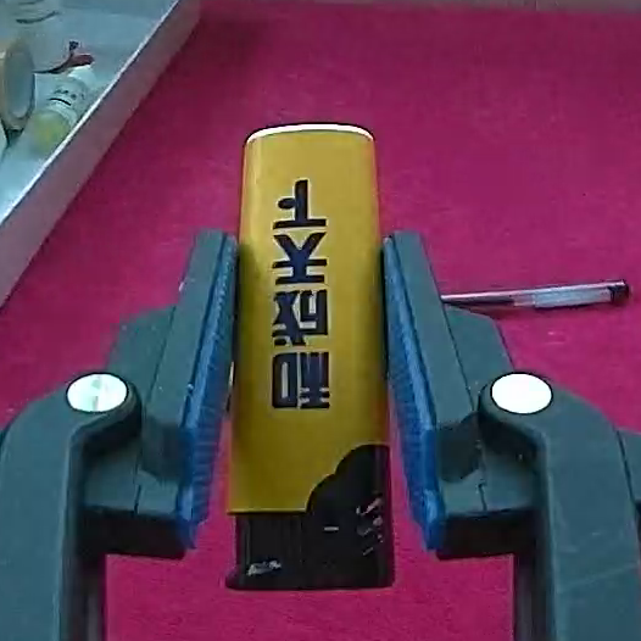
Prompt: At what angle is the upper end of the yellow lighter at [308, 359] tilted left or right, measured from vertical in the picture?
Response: 1 degree left.

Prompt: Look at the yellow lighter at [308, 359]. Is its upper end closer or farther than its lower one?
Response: Farther.

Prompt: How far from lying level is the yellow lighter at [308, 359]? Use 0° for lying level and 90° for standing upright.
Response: 21 degrees.

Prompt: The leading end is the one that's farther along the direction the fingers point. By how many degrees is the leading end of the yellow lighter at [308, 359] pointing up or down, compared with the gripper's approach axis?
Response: 38 degrees up.

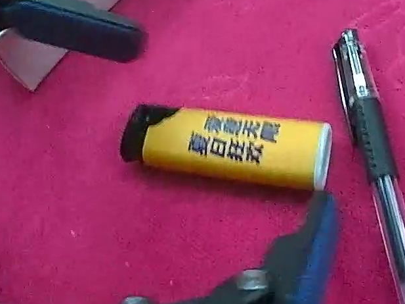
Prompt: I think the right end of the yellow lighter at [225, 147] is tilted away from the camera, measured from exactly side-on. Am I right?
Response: No.

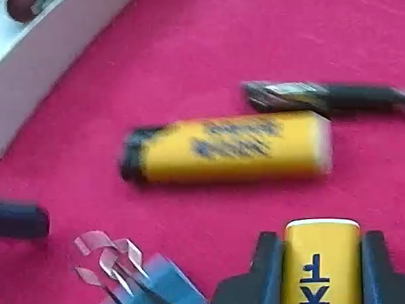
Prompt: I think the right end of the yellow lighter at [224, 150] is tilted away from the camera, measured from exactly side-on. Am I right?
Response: No.

